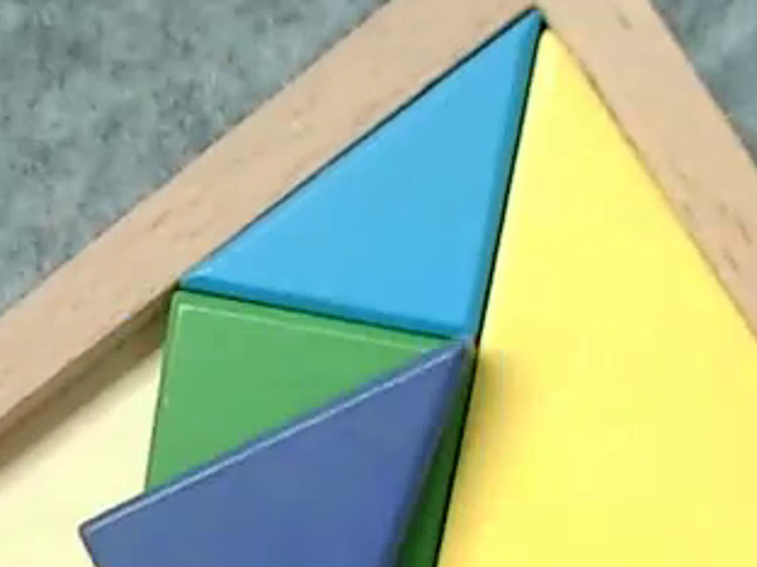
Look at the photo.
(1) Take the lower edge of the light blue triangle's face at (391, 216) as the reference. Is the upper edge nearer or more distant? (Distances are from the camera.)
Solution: More distant
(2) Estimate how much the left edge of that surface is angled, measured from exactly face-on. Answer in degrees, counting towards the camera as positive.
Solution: -8
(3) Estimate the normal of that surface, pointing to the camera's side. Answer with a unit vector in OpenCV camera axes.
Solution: x=-0.14, y=-0.13, z=-0.98
